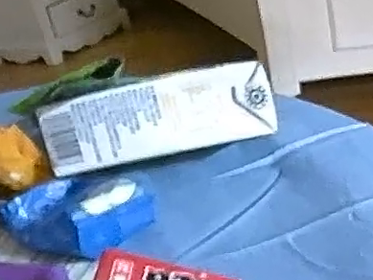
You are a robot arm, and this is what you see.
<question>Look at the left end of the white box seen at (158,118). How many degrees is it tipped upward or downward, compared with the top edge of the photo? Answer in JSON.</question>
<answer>{"direction": "down", "degrees": 14}</answer>
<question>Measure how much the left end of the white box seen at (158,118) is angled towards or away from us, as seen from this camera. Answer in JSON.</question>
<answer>{"direction": "away", "degrees": 1}</answer>
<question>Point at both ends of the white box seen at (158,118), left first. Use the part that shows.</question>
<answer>(45,150) and (272,92)</answer>
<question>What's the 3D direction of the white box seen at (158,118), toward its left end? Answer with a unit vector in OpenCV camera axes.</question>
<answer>(-0.97, 0.26, -0.01)</answer>
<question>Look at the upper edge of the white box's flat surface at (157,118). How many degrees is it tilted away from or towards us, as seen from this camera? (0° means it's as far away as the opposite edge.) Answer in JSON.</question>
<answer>{"direction": "towards", "degrees": 9}</answer>
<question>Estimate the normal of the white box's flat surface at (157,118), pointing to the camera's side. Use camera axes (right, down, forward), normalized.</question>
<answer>(0.05, 0.19, -0.98)</answer>
